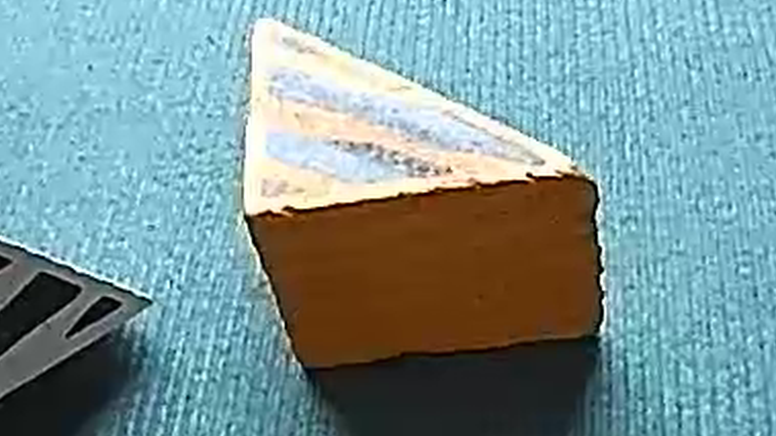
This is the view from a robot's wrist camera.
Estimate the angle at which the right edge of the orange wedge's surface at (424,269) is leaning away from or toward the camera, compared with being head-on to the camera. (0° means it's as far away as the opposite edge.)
away by 2 degrees
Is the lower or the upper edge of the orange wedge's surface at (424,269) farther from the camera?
lower
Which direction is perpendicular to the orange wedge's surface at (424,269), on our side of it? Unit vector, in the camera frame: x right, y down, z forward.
x=0.01, y=0.68, z=-0.73
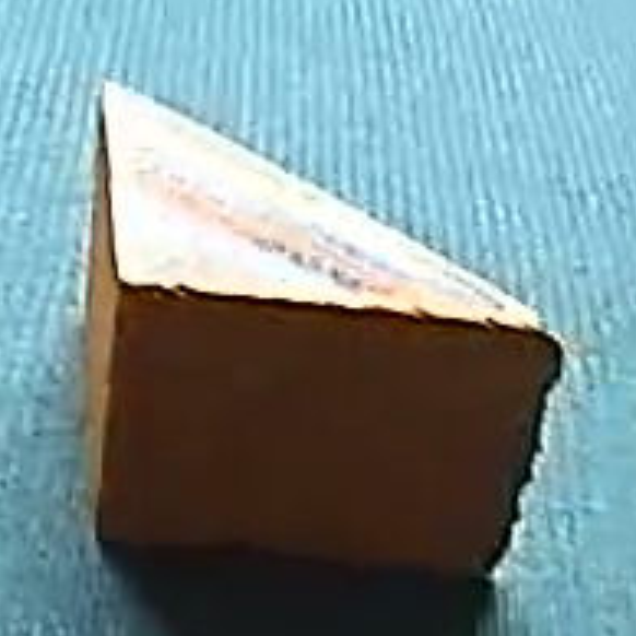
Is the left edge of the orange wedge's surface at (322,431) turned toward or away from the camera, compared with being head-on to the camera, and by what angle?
toward by 5 degrees
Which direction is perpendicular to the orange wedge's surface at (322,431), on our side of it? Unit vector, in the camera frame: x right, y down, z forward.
x=0.08, y=0.52, z=-0.85
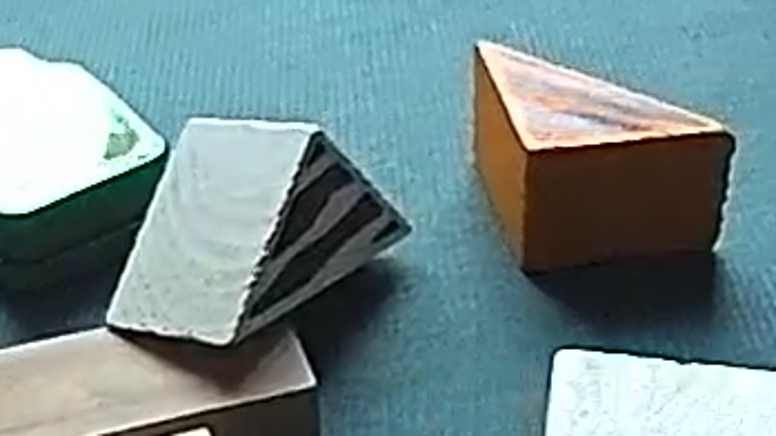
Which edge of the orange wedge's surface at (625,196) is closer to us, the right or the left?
left
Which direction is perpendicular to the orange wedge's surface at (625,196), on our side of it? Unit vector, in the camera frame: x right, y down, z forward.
x=0.15, y=0.58, z=-0.80
